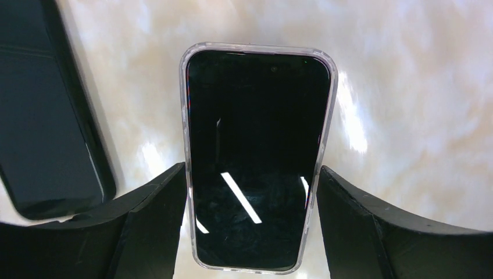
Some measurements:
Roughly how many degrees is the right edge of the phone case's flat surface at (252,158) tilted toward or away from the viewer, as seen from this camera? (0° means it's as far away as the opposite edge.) Toward by 4 degrees.
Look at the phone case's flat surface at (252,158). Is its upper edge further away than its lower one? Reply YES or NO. NO
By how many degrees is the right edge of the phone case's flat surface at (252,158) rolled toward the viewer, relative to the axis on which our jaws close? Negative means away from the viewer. 4
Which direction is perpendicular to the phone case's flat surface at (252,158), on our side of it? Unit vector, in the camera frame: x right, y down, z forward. x=-0.08, y=0.42, z=-0.90
